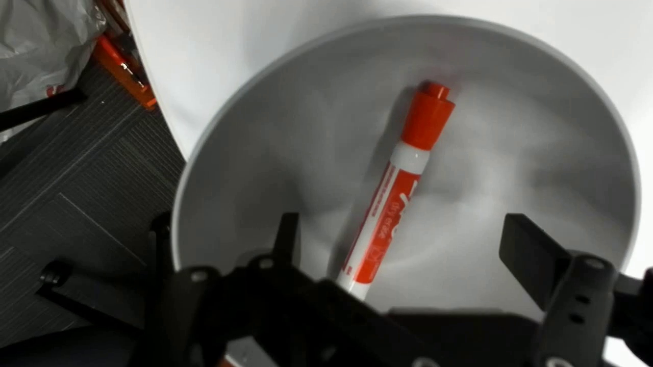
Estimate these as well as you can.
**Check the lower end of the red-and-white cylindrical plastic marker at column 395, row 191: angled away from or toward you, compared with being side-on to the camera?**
away

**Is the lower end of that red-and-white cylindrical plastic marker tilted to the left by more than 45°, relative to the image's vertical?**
nope

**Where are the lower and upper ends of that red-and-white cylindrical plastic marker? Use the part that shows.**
column 347, row 293 and column 444, row 86

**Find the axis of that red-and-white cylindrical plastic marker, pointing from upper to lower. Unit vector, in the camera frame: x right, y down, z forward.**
(-0.34, 0.88, 0.33)

